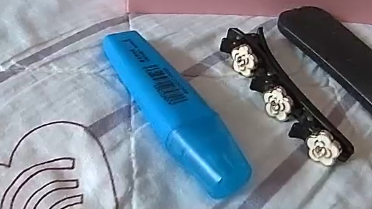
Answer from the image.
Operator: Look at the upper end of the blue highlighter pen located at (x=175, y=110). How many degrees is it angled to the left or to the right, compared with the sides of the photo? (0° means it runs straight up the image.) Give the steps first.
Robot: Ends: upper (x=112, y=31); lower (x=236, y=191)
Result: 38 deg left
